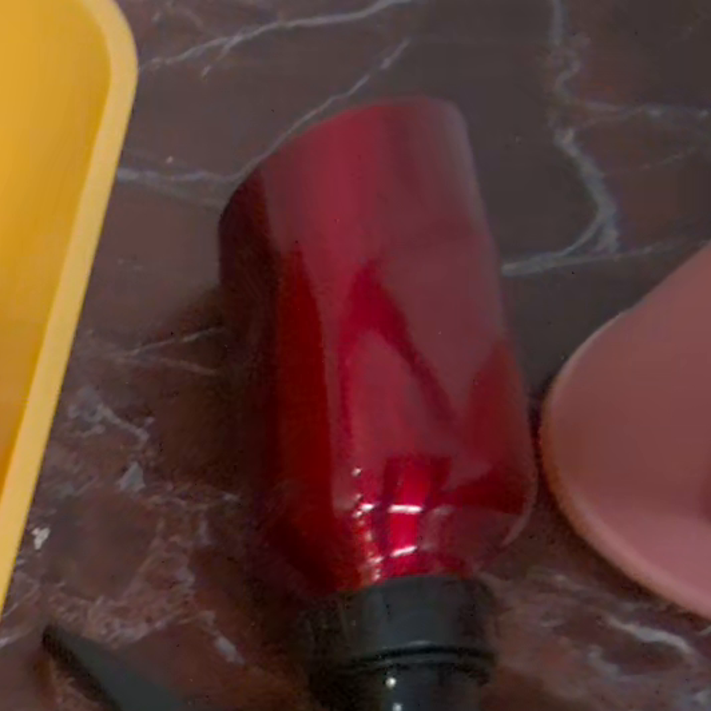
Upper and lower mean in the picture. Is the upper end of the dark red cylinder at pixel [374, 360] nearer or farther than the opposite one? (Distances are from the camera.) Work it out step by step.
Ends: upper [334, 116]; lower [412, 589]
Axis, lower to upper (right, down, forward): (-0.22, -0.82, 0.53)
Result: farther

